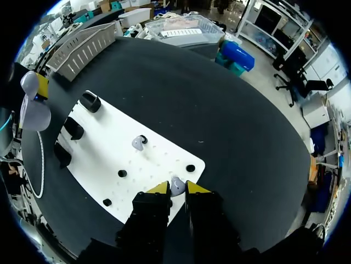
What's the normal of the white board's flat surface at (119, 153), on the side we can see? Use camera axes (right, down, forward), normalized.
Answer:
(0.03, -0.30, -0.95)
